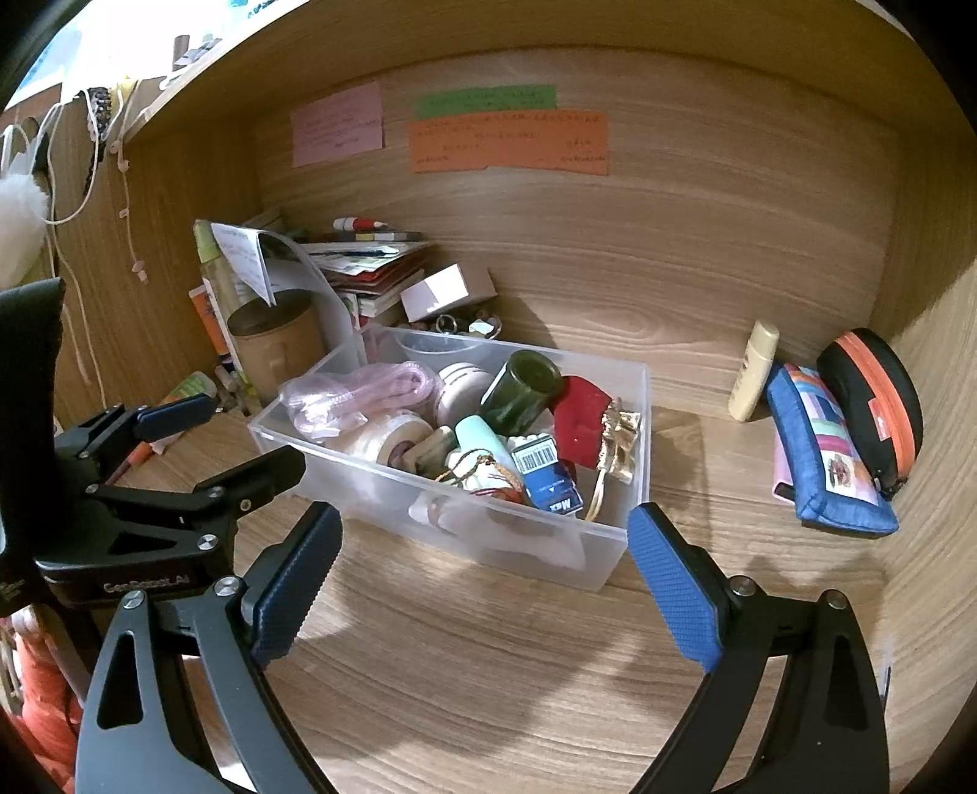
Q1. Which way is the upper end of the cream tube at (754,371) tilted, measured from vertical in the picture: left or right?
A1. Right.

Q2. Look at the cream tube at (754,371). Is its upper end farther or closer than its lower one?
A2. Closer.

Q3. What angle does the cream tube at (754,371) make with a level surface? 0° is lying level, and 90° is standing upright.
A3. 89°.

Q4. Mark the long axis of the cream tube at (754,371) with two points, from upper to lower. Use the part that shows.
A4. (769,322) and (735,419)

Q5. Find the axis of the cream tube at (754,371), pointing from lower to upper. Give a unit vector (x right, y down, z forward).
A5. x=-0.05, y=-0.80, z=-0.59

